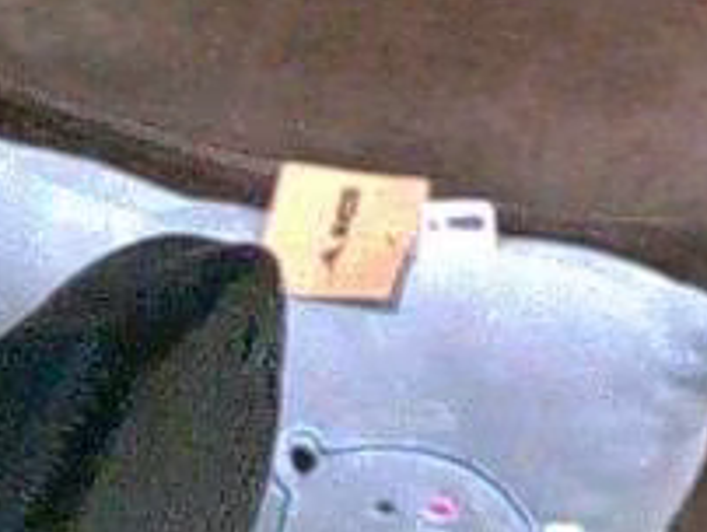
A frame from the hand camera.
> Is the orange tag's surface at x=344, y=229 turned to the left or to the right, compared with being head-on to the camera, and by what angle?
18 degrees left.
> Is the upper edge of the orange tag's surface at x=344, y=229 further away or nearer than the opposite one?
Further away.
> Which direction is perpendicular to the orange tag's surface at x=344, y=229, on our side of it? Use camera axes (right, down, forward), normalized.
(-0.27, -0.45, -0.85)
